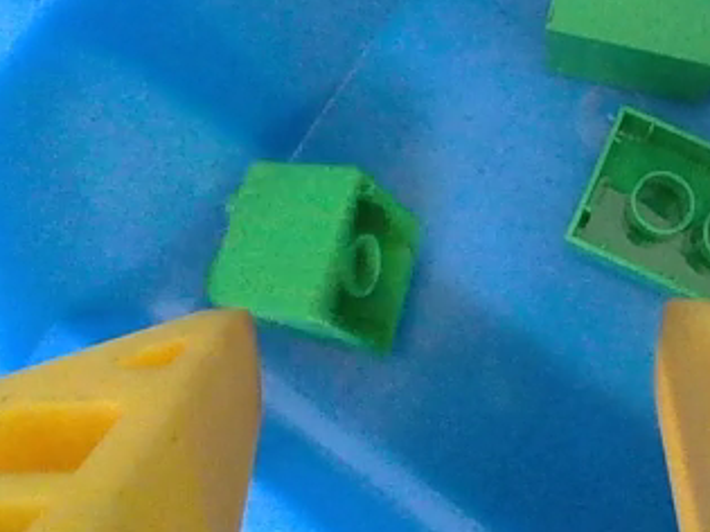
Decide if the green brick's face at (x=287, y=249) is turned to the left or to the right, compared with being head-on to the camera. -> Left
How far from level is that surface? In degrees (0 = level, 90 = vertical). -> 13°
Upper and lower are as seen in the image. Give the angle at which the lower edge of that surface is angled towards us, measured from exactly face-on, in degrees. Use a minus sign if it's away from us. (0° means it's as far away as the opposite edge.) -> 16
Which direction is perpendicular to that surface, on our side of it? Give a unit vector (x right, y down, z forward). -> [-0.39, -0.22, -0.89]
